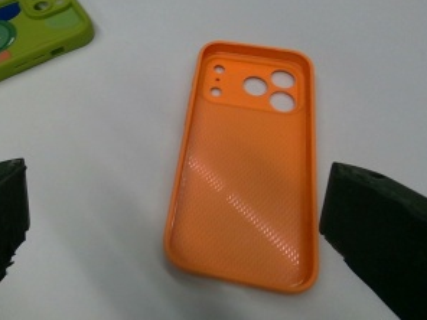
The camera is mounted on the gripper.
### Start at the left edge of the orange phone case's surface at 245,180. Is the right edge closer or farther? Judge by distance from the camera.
Farther.

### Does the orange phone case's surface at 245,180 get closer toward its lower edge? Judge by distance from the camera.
Yes.

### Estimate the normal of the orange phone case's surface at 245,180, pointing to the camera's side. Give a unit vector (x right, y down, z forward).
[0.13, -0.45, -0.88]

